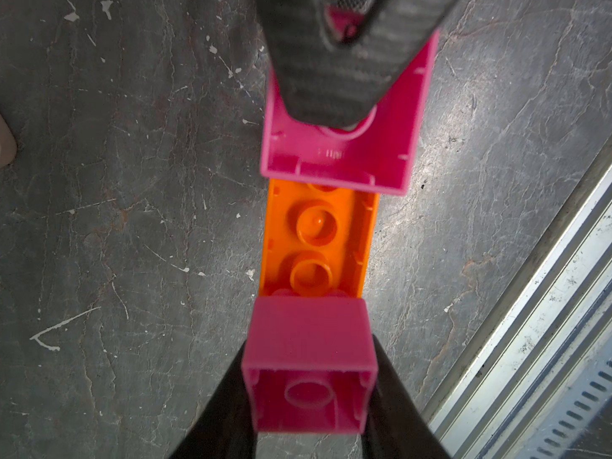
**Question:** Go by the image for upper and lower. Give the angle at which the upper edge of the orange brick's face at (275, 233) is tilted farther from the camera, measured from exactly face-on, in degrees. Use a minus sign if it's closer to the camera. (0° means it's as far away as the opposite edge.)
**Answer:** -18

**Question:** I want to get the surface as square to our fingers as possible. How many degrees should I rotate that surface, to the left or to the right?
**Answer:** 0°

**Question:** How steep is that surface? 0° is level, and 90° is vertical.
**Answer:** 2°

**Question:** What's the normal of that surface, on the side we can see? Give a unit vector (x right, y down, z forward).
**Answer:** x=-0.01, y=0.29, z=-0.96

